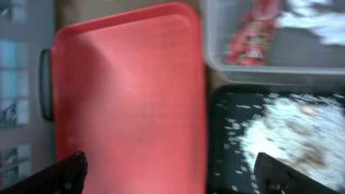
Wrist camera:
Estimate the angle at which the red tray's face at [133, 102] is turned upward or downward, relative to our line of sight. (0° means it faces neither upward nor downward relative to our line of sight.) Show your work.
Normal (right, down, forward): x=-0.29, y=0.02, z=-0.96
Result: 3° downward.
